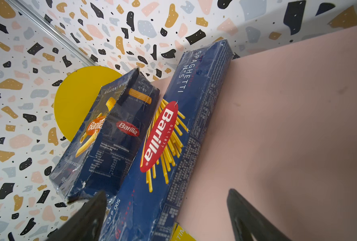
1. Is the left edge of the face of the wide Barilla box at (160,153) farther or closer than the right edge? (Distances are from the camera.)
farther
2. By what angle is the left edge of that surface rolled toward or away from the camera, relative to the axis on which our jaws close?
38 degrees away from the camera
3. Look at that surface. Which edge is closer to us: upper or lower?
the lower edge
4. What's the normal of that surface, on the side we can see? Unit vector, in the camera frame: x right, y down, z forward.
[-0.56, -0.48, -0.67]
